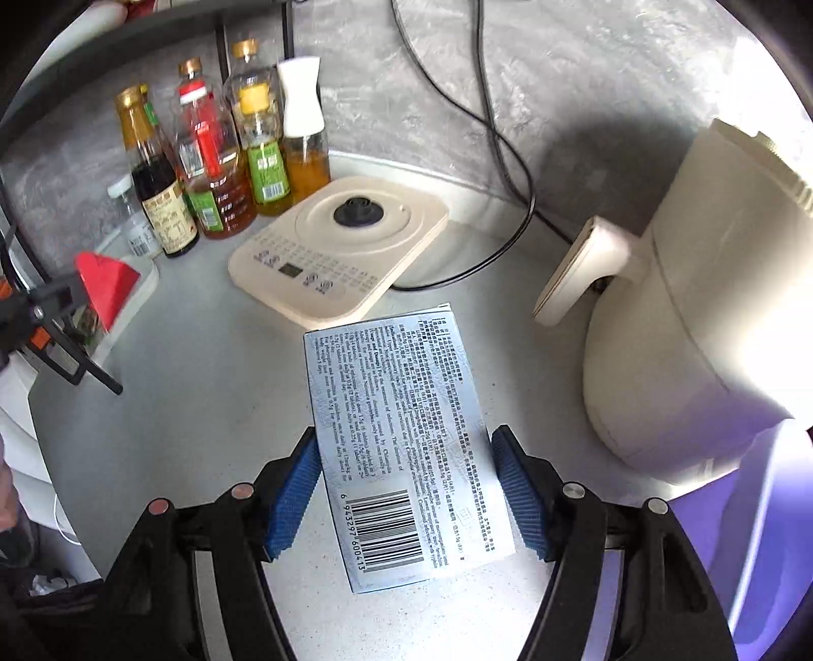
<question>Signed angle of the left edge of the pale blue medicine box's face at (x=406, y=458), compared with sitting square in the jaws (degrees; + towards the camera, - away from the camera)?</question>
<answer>5</answer>
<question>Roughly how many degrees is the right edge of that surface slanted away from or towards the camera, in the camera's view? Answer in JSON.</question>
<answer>{"direction": "away", "degrees": 5}</answer>
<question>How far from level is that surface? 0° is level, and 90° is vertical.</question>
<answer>8°</answer>
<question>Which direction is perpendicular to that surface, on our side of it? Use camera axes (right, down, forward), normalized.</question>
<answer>[0.09, -0.46, -0.88]</answer>
